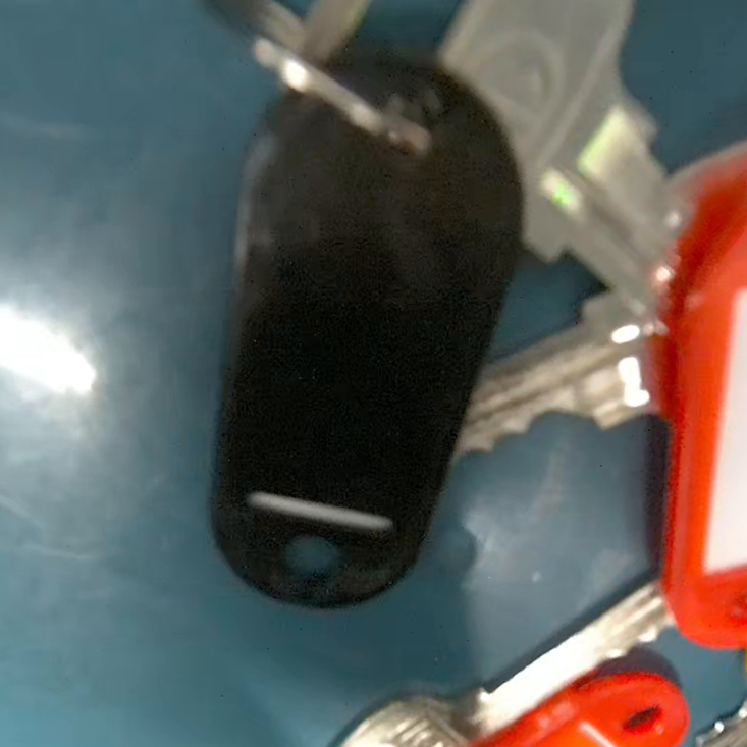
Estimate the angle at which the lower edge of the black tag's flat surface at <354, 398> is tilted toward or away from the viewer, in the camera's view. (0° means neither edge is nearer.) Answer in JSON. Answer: {"direction": "away", "degrees": 25}
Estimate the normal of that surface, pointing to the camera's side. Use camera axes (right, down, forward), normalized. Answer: (0.05, 0.40, -0.92)
